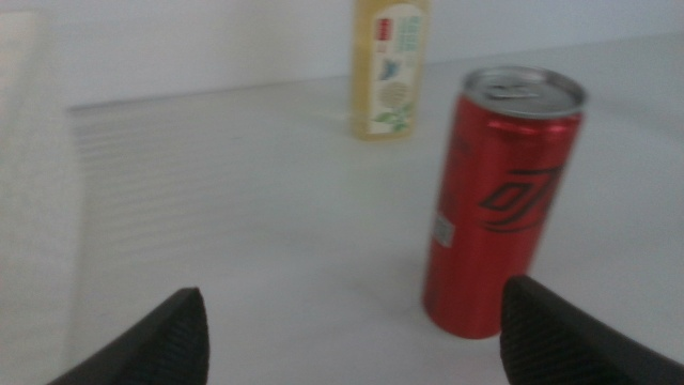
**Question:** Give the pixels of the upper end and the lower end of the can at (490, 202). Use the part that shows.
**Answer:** (534, 67) and (449, 333)

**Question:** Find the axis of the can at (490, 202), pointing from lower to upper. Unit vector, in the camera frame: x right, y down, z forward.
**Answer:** x=0.07, y=-0.80, z=-0.60

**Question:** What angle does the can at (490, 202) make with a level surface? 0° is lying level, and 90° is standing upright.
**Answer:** 85 degrees.

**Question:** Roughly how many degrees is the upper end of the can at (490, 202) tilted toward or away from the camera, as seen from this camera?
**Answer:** Toward by 37 degrees.

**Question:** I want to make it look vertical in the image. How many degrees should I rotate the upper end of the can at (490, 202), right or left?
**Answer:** Turn it left by 18 degrees.

